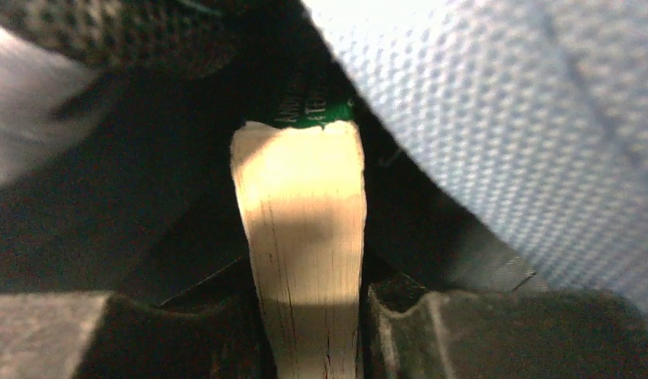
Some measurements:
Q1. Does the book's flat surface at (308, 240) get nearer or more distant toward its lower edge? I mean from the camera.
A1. more distant

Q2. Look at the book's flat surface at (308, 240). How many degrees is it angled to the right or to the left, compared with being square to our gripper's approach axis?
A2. 2° to the right

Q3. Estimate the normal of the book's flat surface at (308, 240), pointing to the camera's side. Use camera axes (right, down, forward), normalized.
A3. (0.02, 0.44, -0.90)

